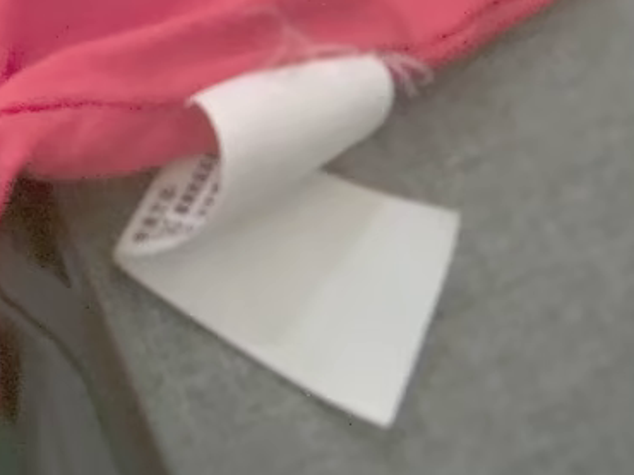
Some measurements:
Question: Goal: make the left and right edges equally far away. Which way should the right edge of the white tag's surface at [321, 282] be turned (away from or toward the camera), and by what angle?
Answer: Turn it toward the camera by 22°.

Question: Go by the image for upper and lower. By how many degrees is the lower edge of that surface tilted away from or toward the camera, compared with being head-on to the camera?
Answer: Toward the camera by 19°.

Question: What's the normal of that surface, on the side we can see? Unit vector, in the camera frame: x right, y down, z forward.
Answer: (0.35, -0.34, -0.87)

